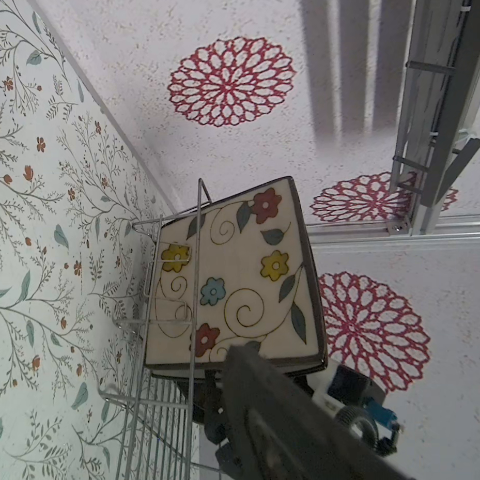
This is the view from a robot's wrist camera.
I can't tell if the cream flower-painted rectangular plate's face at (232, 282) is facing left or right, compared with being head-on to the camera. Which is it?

left

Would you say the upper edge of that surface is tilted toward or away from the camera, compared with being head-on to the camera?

away

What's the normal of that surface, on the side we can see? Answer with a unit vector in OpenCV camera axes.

[-0.48, -0.48, -0.73]

